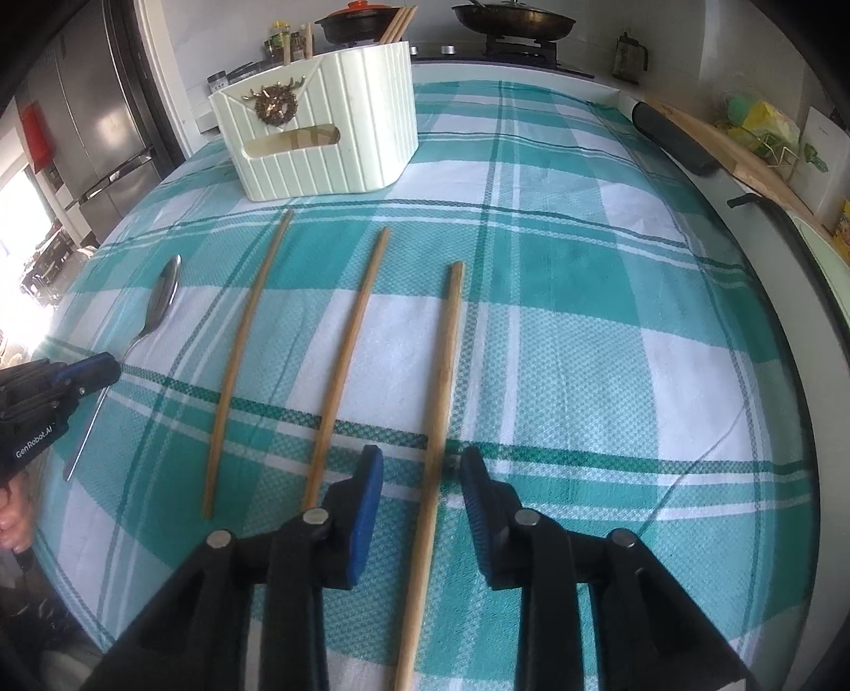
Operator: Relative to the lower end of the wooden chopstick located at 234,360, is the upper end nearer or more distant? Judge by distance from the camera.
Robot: more distant
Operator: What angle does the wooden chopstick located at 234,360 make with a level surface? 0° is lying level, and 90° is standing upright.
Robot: 0°
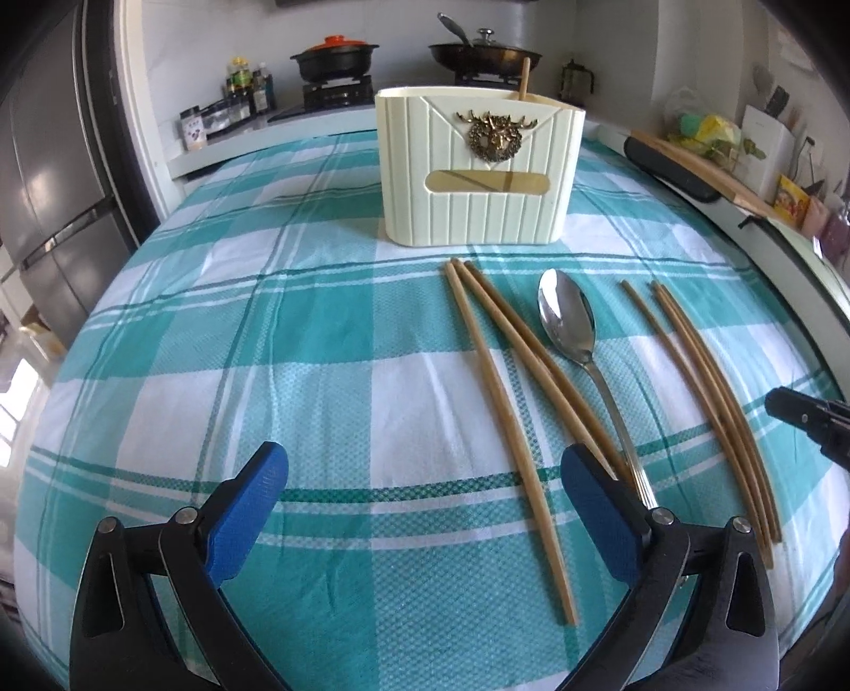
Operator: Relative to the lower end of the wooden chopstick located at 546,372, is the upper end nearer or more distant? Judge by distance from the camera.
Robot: more distant
